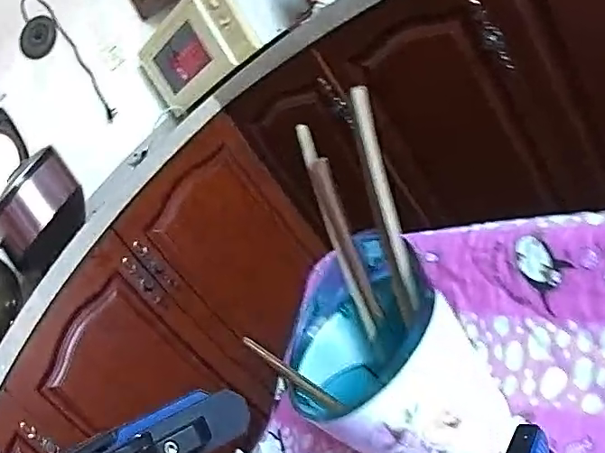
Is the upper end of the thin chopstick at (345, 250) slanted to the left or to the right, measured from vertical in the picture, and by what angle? Left by 20°
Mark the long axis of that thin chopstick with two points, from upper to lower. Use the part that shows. (315, 159) and (380, 339)
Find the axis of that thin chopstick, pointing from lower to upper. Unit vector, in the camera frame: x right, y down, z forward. (-0.36, -0.93, -0.06)
